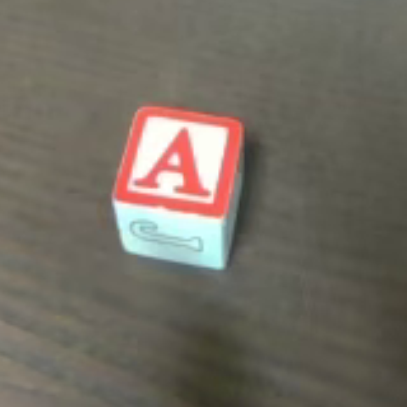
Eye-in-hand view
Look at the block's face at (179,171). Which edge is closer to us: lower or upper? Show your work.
Normal (right, down, forward): (-0.07, -0.45, -0.89)
Result: The lower edge

